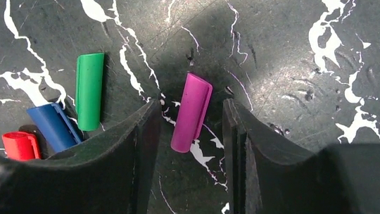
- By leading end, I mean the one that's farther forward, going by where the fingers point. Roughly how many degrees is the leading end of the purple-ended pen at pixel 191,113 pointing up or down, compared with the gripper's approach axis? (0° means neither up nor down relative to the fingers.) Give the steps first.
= Ends: upper 202,76; lower 180,152
Axis, lower to upper (right, down, forward): x=0.27, y=-0.92, z=-0.30
Fingers: x=0.02, y=-0.84, z=0.54
Result: 50° up
